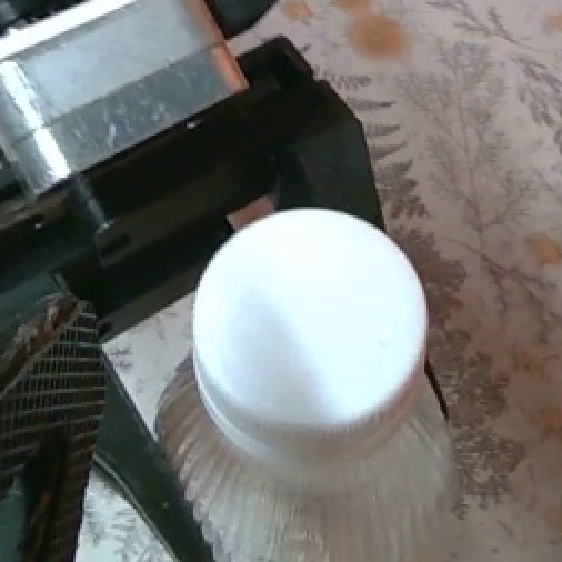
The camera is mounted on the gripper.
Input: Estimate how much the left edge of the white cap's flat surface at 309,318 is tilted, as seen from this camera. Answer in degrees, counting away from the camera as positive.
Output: -3
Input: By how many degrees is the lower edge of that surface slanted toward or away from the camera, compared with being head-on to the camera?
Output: 20 degrees toward the camera
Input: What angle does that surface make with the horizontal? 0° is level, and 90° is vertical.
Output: 8 degrees
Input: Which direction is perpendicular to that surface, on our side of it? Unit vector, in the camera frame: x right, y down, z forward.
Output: (0.02, -0.37, -0.93)
